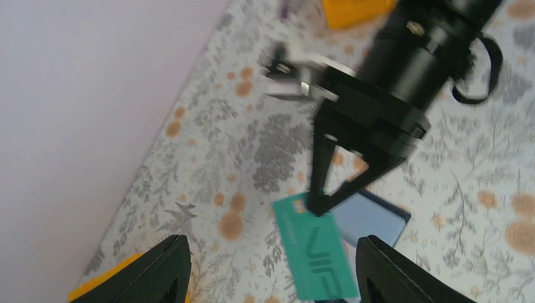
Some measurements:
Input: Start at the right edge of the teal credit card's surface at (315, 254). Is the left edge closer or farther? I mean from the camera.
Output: Farther
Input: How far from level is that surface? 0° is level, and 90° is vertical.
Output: 19°
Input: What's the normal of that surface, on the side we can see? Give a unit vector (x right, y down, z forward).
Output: [-0.45, -0.06, -0.89]
